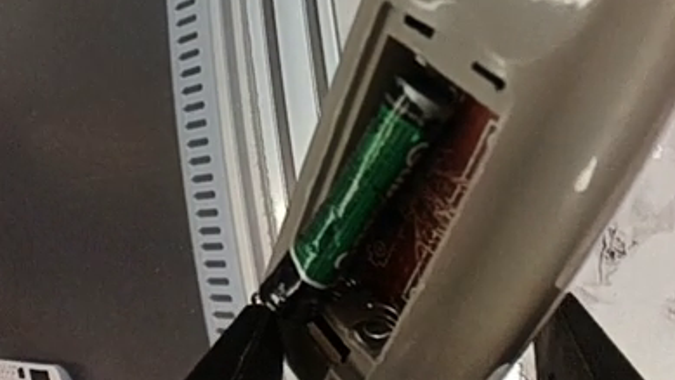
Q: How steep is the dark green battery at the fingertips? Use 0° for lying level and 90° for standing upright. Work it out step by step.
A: Ends: upper (430, 83); lower (302, 279)
Axis, lower to upper (right, down, forward): x=0.49, y=-0.77, z=-0.41
Up: x=-0.53, y=0.10, z=-0.84
Result: 1 deg
